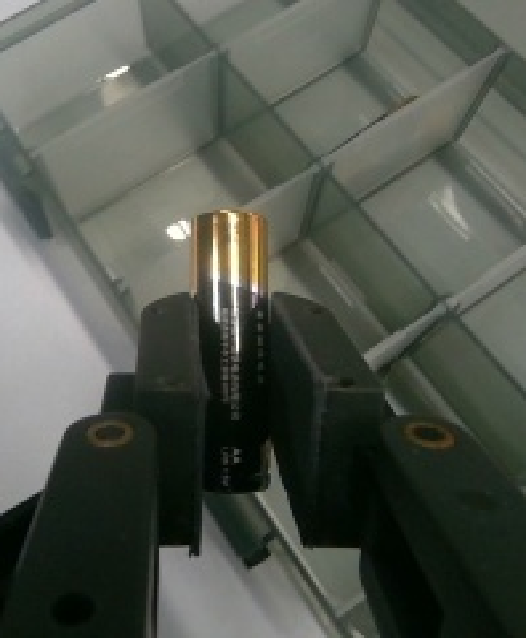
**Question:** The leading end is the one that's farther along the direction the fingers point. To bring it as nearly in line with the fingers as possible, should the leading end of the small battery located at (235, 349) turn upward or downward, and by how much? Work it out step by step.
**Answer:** Ends: upper (233, 210); lower (238, 491)
Axis, lower to upper (right, down, forward): x=-0.03, y=-0.98, z=0.18
Fingers: x=-0.14, y=-0.31, z=0.94
Result: Turn it 62 deg downward

